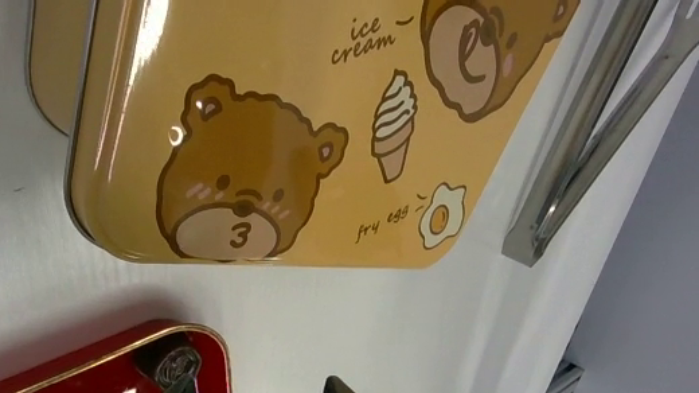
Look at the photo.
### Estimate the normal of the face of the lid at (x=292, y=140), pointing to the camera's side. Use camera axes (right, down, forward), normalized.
x=0.68, y=0.38, z=-0.63

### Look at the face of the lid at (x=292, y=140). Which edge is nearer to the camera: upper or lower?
upper

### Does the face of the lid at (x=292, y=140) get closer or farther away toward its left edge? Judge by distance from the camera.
closer

